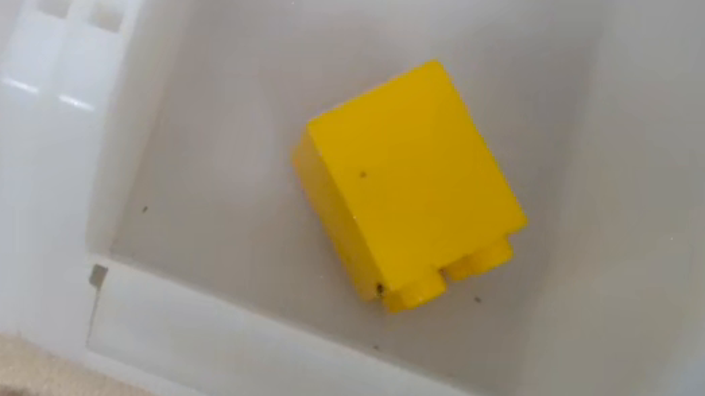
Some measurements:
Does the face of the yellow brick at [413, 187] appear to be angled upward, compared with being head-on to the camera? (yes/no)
Yes
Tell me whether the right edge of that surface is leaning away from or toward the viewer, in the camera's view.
Away
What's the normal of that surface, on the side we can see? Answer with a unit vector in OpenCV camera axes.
x=0.17, y=-0.18, z=-0.97
